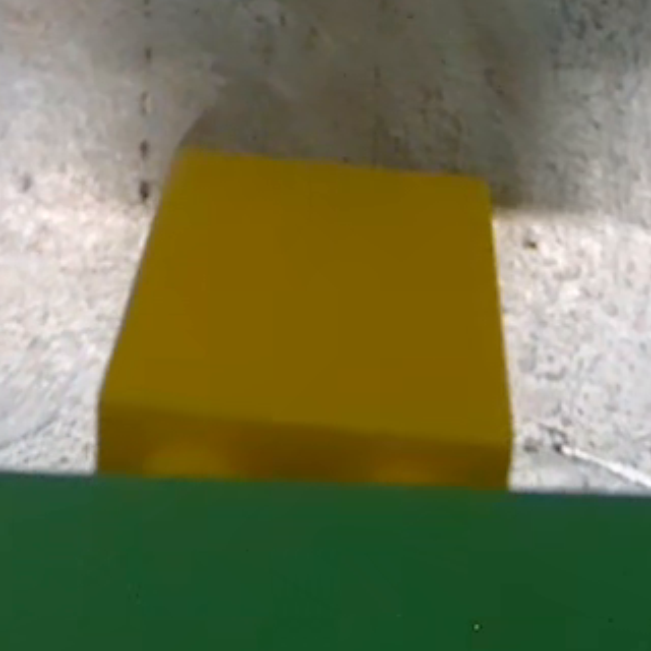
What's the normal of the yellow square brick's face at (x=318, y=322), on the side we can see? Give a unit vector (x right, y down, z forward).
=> x=0.08, y=-0.83, z=-0.55
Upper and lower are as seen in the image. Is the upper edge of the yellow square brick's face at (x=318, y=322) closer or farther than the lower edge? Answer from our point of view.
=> Farther.
